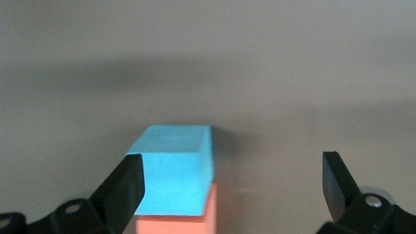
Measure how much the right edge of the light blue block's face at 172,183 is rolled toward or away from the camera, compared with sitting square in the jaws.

Away by 1 degree

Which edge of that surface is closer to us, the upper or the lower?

Upper

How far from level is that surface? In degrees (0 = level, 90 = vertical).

5 degrees

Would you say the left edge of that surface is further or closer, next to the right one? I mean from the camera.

Further

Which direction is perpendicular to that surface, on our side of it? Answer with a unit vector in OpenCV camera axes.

(-0.11, 0.30, -0.95)

